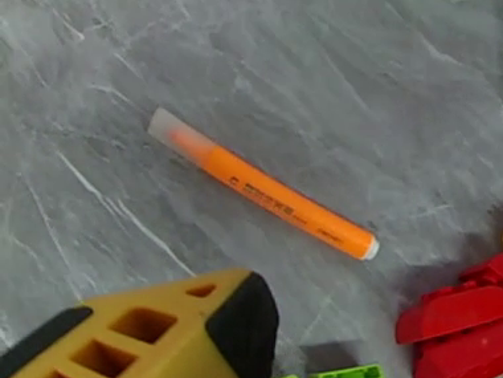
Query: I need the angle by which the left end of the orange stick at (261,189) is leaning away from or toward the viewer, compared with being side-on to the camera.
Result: 3° toward the viewer.
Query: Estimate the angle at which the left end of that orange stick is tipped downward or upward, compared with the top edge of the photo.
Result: 31° upward.
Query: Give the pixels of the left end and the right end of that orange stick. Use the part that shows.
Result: (152,116) and (377,253)
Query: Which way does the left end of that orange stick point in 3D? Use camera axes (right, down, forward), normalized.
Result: x=-0.87, y=-0.49, z=-0.03
